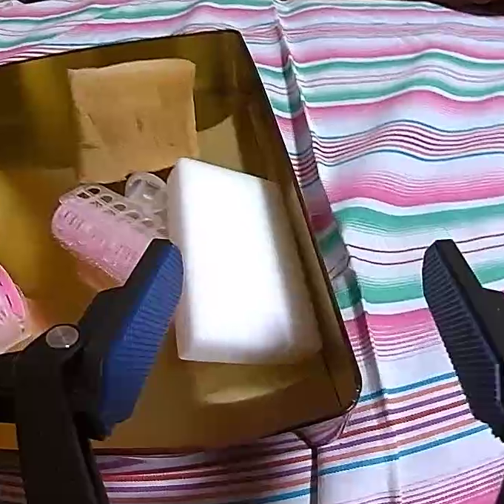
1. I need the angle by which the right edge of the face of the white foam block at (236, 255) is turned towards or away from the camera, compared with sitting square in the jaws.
21° away from the camera
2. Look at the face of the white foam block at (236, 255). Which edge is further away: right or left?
the right edge
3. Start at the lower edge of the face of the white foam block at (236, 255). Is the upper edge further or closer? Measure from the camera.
further
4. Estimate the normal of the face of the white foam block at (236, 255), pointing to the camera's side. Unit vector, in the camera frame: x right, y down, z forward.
x=0.30, y=-0.56, z=-0.77
